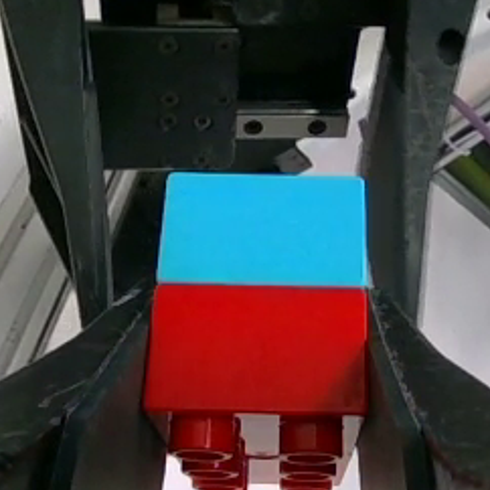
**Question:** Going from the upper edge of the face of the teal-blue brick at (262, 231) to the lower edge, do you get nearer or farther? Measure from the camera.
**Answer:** Nearer.

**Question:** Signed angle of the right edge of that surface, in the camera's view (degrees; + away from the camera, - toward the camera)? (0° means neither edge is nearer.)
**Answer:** -2

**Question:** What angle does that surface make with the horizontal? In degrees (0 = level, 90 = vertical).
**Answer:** 43°.

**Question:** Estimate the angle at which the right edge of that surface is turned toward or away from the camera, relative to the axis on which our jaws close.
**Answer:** 0°.

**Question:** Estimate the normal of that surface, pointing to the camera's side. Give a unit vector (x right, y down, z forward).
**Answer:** x=-0.06, y=-0.41, z=-0.91

